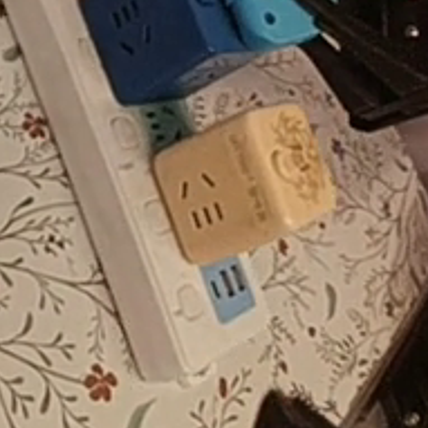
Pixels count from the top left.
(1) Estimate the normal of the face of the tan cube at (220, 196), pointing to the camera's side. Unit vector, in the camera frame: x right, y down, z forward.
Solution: x=-0.49, y=0.25, z=-0.84
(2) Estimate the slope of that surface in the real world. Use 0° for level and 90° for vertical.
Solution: 89°
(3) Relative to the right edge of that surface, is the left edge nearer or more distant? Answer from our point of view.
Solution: More distant
